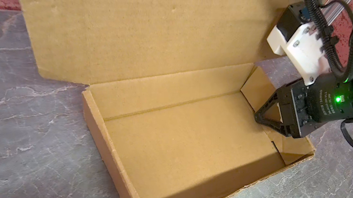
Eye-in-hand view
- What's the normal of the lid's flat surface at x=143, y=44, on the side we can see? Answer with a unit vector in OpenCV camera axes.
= x=0.47, y=0.71, z=-0.53
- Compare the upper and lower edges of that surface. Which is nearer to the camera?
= upper
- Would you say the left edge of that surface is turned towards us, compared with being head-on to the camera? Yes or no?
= yes
